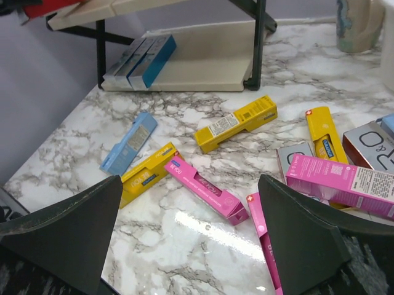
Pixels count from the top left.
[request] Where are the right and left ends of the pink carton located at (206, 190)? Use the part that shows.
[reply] (246, 220) and (168, 161)
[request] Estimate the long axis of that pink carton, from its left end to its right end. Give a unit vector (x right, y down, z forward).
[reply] [0.66, 0.41, -0.63]
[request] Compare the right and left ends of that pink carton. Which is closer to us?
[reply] Right
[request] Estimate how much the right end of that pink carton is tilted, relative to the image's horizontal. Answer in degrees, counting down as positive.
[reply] 37
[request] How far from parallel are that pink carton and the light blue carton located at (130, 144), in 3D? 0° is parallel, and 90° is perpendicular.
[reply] 76°
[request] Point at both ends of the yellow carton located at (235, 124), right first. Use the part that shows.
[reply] (275, 104) and (197, 143)
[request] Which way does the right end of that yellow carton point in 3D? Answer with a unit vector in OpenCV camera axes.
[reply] [0.89, -0.45, -0.06]
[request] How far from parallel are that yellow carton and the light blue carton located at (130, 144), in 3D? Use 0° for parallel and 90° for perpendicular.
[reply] 41°
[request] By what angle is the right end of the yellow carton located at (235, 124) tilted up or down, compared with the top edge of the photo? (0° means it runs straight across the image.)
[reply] Up by 27°
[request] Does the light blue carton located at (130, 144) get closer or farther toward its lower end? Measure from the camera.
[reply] Closer
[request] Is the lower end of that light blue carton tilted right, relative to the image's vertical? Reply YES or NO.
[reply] NO
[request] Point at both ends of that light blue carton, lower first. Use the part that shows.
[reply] (109, 174) and (151, 115)
